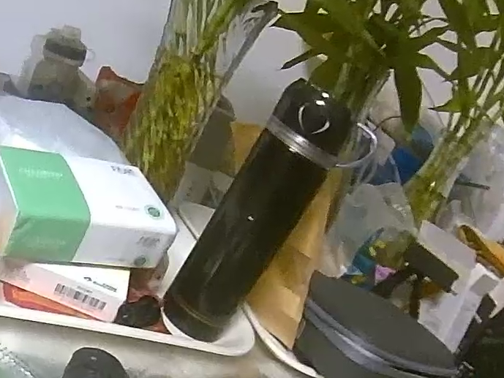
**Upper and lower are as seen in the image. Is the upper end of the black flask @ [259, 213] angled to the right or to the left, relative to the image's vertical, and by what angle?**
Right by 33 degrees

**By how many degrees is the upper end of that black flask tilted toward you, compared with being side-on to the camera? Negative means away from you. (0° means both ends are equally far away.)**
15

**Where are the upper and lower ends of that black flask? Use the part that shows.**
[332, 95] and [180, 331]

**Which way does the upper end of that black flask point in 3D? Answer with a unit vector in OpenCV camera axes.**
x=0.53, y=-0.82, z=-0.22

